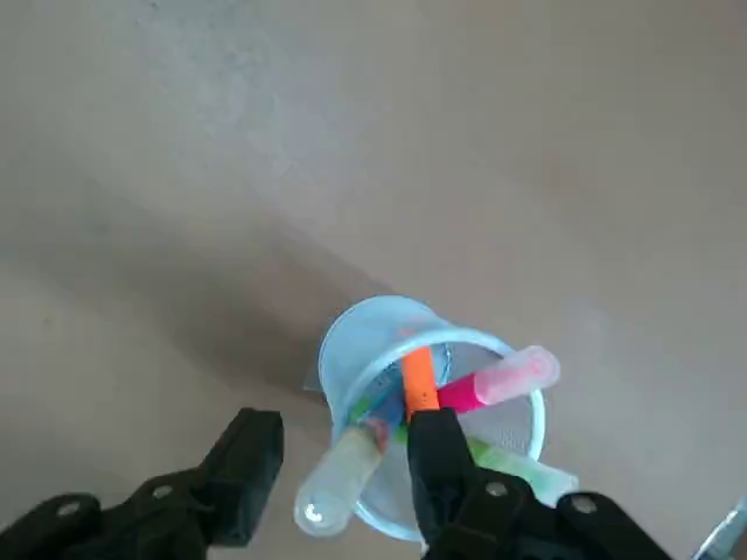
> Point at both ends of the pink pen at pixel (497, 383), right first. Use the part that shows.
(555, 356) and (441, 408)
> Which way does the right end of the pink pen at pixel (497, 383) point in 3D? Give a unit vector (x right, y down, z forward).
[0.57, -0.49, -0.66]
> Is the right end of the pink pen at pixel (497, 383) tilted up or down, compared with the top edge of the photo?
Up
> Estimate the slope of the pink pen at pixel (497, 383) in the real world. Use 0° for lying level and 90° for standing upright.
43 degrees
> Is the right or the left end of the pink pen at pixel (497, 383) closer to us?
Right
